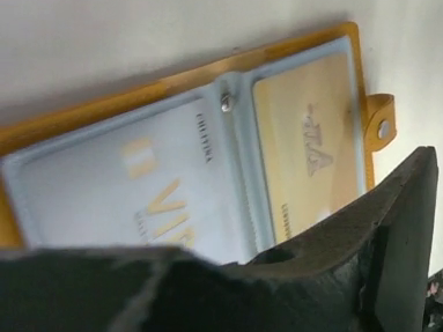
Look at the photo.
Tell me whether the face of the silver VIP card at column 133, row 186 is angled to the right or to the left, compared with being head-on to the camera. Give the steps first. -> Normal (right, down, forward): (0.64, 0.18, -0.74)
Result: To the right
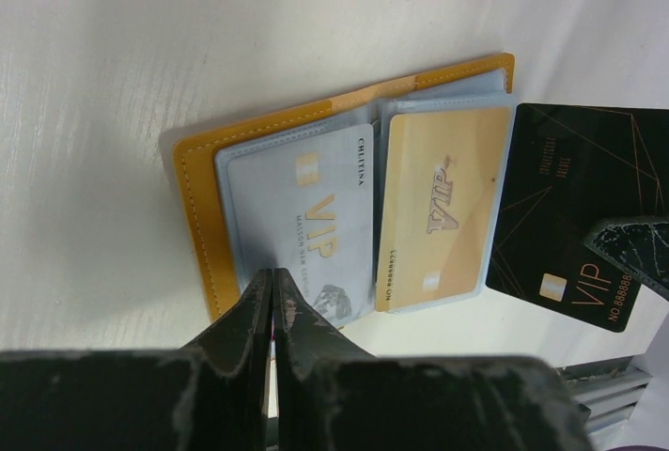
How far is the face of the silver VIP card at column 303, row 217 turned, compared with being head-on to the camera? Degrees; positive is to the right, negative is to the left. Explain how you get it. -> Normal (right, down, forward): (0.49, 0.37, -0.79)
Result: 28
